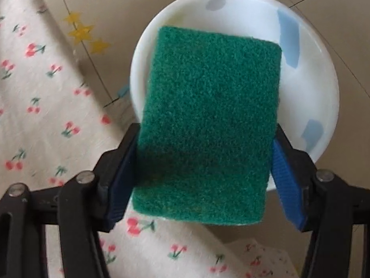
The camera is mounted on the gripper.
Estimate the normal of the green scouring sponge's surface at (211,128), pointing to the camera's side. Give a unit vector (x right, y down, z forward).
(0.01, 0.05, -1.00)

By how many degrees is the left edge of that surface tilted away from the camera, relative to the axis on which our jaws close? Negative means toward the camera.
-4

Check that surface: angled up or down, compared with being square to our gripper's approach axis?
Up.

